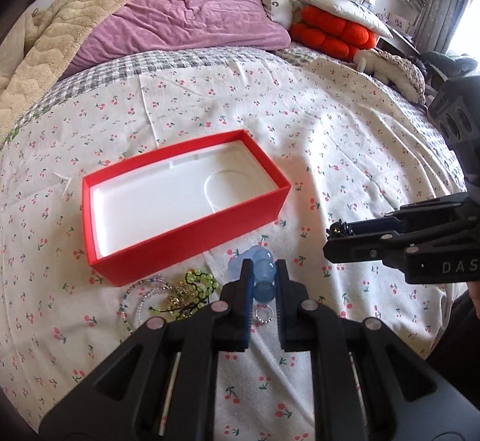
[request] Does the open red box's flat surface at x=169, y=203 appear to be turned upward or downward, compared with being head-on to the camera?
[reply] upward
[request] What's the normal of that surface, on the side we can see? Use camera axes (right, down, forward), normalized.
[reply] (0.19, -0.49, -0.85)
